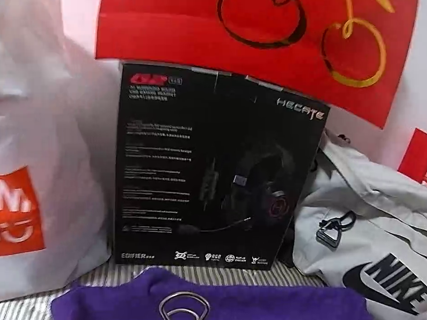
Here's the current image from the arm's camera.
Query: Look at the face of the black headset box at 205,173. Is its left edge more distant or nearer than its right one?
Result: Nearer
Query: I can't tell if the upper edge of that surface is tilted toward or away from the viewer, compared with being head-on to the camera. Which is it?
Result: Toward the viewer
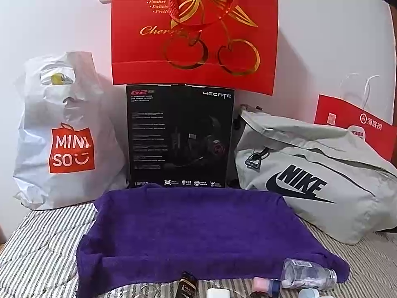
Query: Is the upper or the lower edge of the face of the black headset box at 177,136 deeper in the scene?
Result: The lower edge
